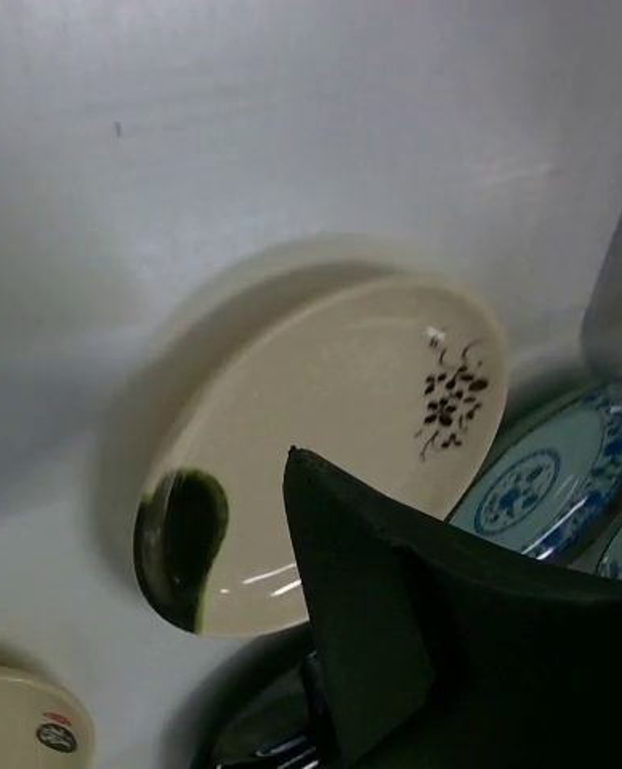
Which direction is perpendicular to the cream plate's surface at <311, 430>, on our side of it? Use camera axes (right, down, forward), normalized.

[0.57, 0.50, -0.65]

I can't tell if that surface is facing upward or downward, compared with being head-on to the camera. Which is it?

downward

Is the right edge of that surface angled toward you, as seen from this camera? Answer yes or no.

no

